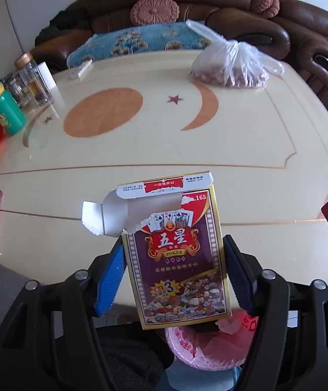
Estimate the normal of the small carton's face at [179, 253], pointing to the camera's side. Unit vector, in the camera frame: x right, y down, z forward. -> x=-0.06, y=-0.12, z=-0.99
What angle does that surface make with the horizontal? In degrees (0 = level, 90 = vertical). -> 19 degrees
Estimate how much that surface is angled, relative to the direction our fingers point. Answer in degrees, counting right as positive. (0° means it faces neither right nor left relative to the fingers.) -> -1
